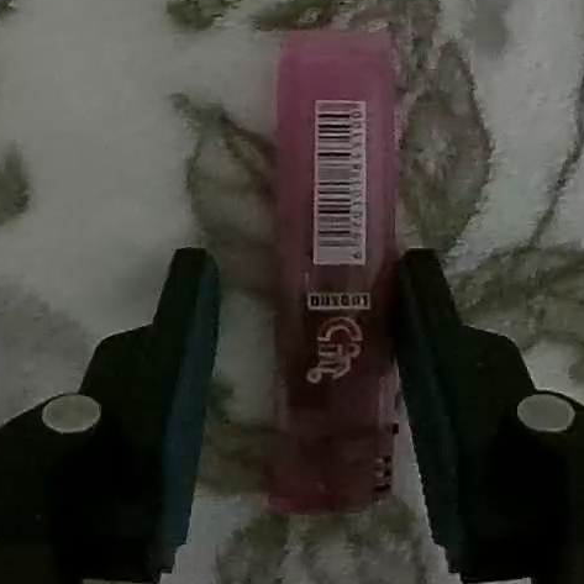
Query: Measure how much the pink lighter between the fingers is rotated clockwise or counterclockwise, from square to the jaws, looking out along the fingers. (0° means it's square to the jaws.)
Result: 1 degree counterclockwise.
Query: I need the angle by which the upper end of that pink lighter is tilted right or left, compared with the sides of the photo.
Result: 1 degree left.
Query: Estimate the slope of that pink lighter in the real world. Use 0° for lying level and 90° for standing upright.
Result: 2 degrees.
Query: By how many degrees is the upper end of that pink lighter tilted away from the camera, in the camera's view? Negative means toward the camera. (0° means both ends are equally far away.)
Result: -5
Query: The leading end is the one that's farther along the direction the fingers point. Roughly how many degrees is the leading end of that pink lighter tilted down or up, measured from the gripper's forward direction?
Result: 64 degrees up.
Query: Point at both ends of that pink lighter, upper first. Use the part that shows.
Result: (328, 28) and (334, 514)
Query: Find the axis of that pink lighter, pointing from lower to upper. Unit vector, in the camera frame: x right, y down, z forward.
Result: x=-0.01, y=-0.99, z=-0.10
